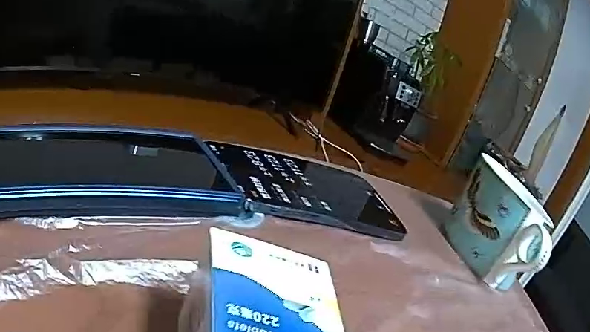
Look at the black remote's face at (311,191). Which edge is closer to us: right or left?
The left edge.
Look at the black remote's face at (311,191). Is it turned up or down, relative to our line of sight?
Up.
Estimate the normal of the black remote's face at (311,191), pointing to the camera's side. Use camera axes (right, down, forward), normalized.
x=0.39, y=-0.84, z=-0.37
